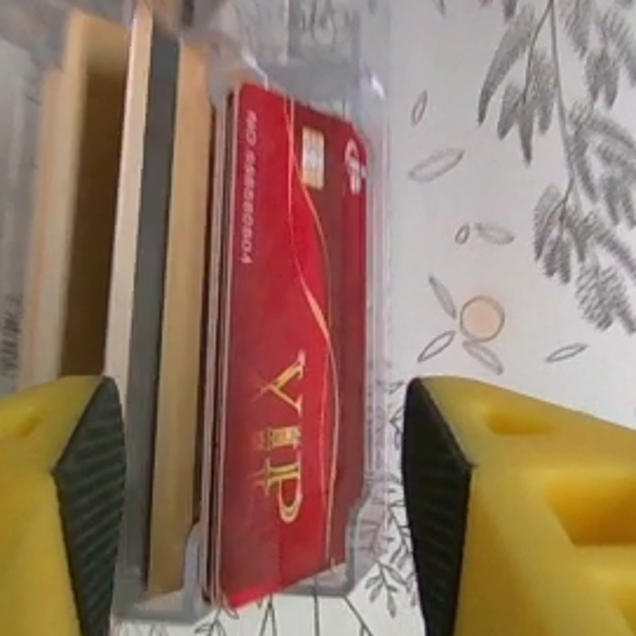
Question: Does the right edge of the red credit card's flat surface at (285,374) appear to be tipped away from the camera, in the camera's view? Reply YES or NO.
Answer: YES

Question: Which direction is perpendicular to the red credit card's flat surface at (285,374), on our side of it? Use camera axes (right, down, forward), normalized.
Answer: [0.80, 0.02, -0.60]

